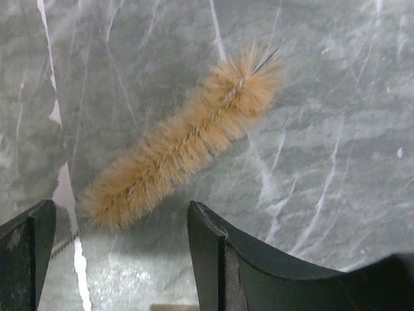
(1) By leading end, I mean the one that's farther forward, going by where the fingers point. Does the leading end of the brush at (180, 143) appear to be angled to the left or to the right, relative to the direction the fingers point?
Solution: Right.
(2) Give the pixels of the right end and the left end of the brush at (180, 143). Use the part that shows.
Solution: (281, 54) and (89, 222)
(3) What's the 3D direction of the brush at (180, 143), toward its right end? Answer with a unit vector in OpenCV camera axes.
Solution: x=0.76, y=-0.65, z=0.01
